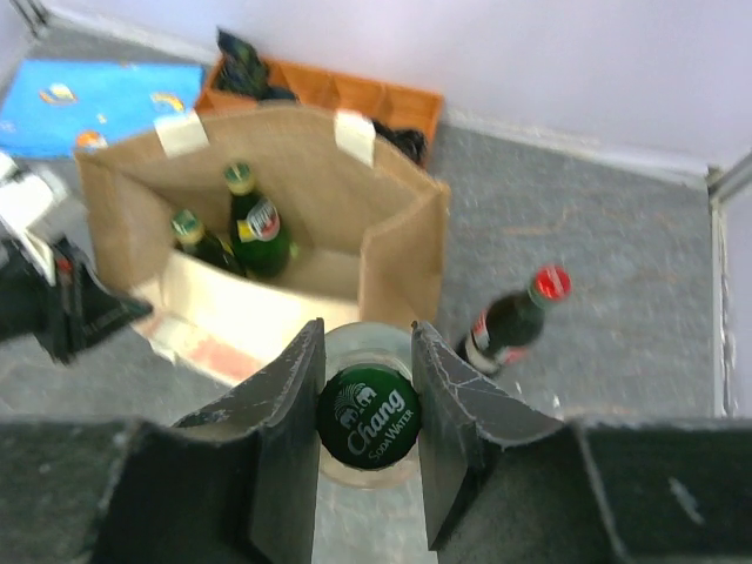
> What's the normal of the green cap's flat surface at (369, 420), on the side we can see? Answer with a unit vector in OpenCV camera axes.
[0.02, -0.15, -0.99]
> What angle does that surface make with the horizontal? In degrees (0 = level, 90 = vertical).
15 deg
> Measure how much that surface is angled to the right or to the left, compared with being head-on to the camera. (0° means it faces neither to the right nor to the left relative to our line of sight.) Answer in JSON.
{"direction": "right", "degrees": 1}
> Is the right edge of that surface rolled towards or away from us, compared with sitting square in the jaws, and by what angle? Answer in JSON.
{"direction": "away", "degrees": 1}
